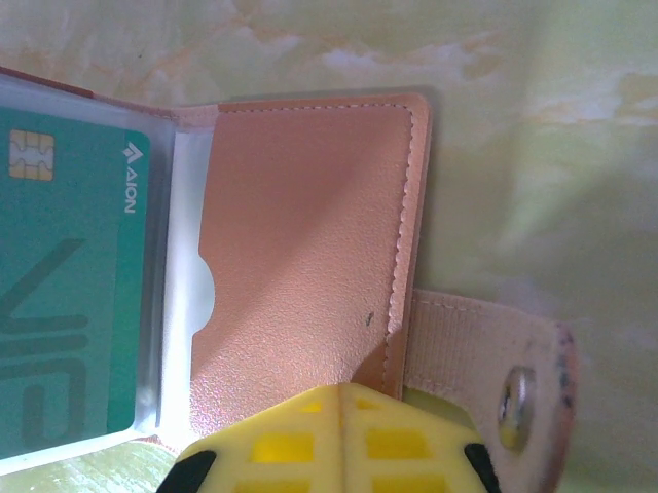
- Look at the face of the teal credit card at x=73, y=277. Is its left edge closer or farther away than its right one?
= closer
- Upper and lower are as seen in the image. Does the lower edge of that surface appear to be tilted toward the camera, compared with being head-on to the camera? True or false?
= false
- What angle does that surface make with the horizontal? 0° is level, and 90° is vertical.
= 81°
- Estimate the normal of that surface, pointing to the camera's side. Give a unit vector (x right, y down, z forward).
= x=0.80, y=0.09, z=-0.60
